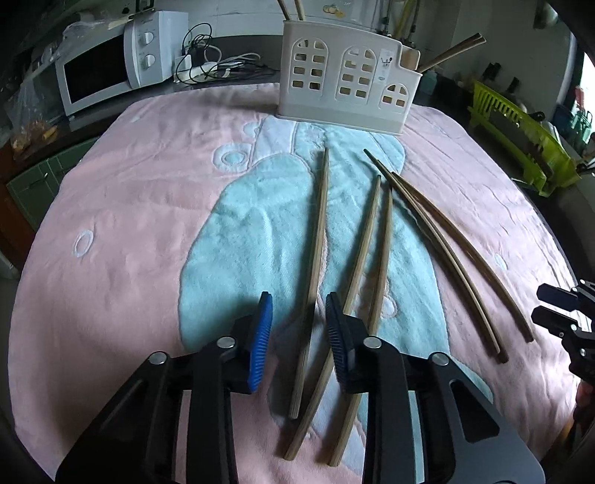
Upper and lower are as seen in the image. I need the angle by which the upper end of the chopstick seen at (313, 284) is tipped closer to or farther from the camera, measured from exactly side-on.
farther by 39°

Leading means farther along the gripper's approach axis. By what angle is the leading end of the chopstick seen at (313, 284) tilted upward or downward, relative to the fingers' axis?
up by 38°

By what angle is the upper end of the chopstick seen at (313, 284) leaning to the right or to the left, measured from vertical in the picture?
right by 7°

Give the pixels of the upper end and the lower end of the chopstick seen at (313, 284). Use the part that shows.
(328, 148) and (293, 419)

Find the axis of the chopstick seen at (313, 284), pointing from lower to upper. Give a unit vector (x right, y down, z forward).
[0.15, -0.80, 0.59]

